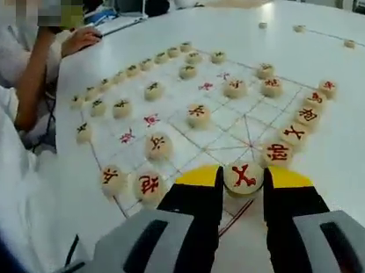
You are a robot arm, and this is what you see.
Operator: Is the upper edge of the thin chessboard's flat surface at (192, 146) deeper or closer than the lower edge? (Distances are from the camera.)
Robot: Deeper.
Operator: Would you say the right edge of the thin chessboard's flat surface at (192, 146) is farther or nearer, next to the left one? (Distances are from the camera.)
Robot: Nearer.
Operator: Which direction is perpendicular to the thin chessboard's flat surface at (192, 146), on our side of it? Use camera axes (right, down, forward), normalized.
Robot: (-0.23, -0.66, -0.72)
